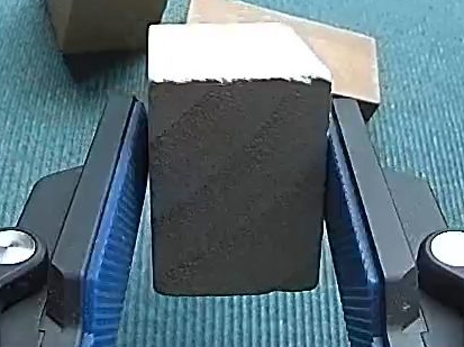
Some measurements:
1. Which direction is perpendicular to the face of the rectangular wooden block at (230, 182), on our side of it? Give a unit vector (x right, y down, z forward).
[0.06, 0.42, -0.91]
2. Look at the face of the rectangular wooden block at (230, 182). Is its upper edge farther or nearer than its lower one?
Nearer
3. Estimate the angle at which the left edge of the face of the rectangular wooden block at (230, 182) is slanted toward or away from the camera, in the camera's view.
Toward by 4°
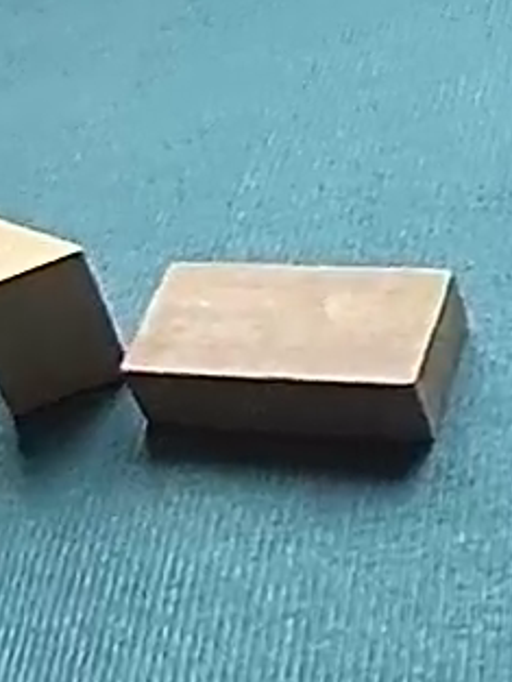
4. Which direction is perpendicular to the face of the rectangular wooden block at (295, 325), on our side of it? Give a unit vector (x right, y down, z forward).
[-0.31, -0.70, -0.64]
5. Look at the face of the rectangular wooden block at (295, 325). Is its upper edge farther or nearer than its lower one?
Farther
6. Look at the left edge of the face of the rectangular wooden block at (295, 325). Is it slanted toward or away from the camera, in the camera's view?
Away
